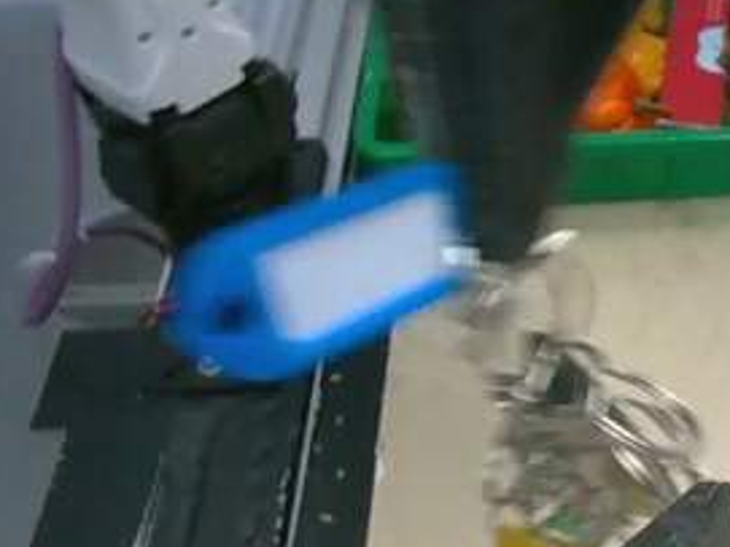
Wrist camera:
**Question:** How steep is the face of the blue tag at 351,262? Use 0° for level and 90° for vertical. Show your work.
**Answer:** Normal (right, down, forward): x=0.57, y=0.12, z=-0.81
Up: x=-0.21, y=-0.67, z=-0.71
Result: 68°.

